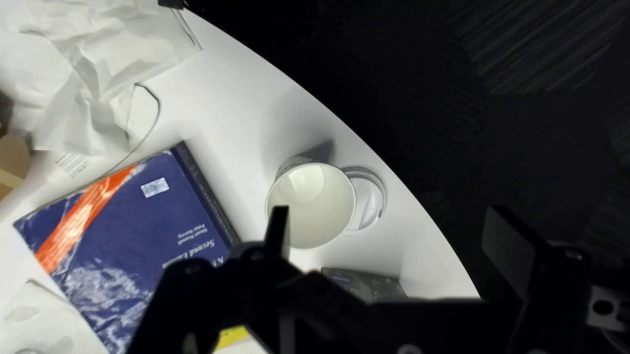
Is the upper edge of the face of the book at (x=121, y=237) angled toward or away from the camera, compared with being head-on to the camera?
toward the camera

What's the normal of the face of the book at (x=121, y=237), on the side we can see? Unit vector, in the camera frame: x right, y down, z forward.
x=0.14, y=0.25, z=-0.96

